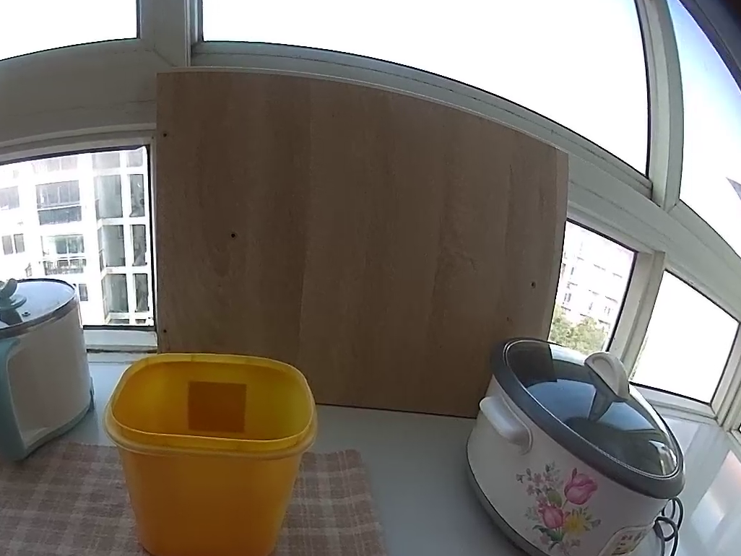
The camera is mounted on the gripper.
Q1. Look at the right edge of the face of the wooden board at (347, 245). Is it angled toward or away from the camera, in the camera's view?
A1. away

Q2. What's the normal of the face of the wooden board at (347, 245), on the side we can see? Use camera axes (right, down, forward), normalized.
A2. [0.27, 0.15, -0.95]

